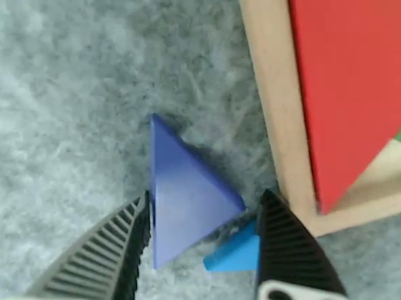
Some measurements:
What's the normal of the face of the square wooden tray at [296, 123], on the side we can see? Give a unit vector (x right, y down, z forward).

[0.12, 0.43, -0.89]

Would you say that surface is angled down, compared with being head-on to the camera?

Yes.

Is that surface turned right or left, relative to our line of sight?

Right.

